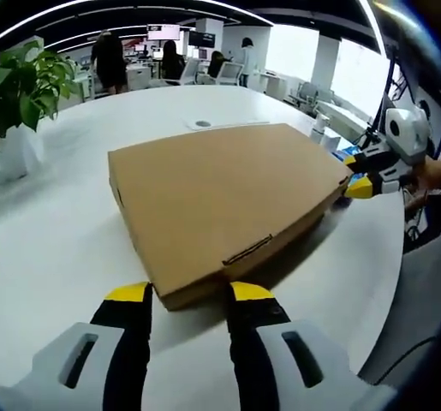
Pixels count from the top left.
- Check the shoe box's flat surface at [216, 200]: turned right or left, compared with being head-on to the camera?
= right
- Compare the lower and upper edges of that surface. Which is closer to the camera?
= the lower edge
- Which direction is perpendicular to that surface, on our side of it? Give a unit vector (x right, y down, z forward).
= (0.17, -0.66, -0.74)
